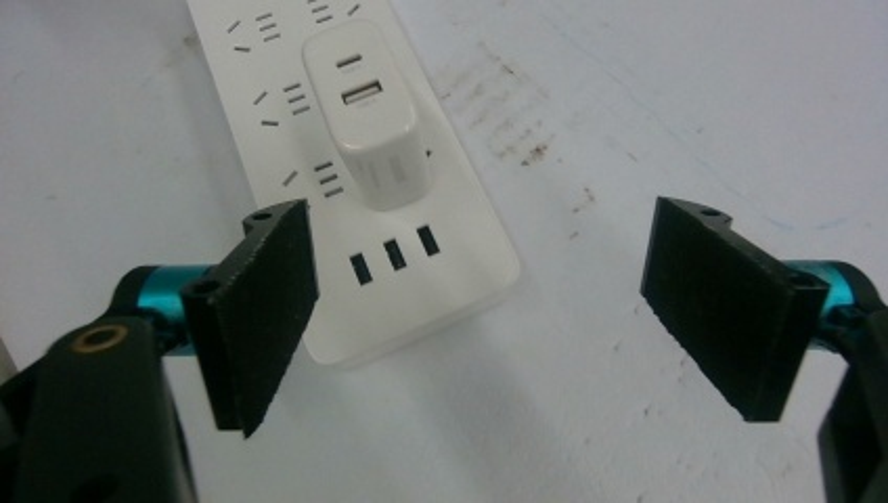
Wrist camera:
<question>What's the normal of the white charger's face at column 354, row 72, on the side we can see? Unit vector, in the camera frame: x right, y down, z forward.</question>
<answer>x=-0.03, y=-0.23, z=-0.97</answer>
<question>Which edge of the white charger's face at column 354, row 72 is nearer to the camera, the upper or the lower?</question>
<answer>lower</answer>
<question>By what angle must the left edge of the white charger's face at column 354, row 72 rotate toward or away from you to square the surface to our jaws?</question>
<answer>turn it toward me by 2 degrees</answer>
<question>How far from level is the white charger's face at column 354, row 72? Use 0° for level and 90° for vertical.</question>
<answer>4 degrees</answer>
